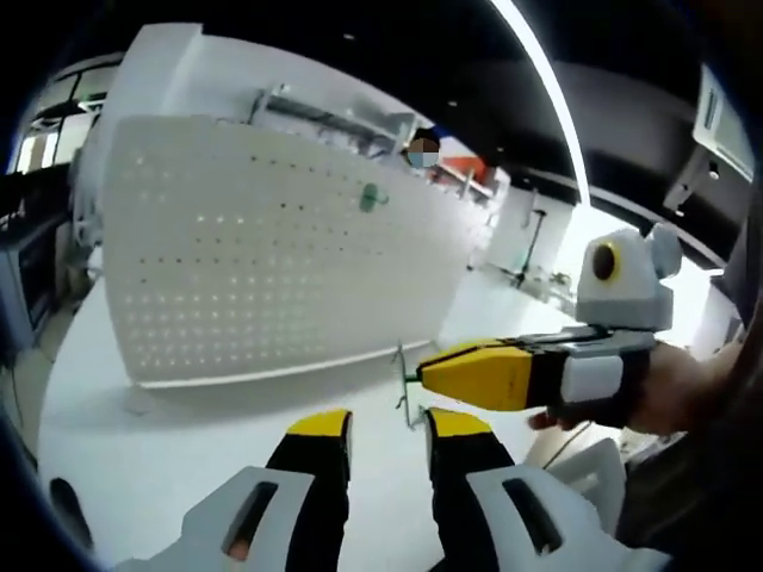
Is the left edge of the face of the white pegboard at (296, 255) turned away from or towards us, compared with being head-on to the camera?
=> towards
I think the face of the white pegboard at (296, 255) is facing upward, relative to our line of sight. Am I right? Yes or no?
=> no
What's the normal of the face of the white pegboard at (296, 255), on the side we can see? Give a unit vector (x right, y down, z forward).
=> [0.60, 0.42, -0.68]
